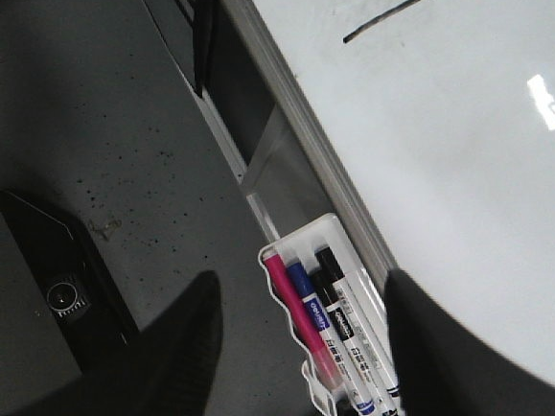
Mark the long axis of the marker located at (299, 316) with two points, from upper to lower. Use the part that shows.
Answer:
(265, 251) and (336, 387)
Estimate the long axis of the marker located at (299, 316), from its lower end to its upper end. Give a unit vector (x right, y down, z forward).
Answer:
[-0.47, -0.87, 0.11]
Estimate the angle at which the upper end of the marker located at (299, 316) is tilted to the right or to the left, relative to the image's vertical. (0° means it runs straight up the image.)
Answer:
28° left
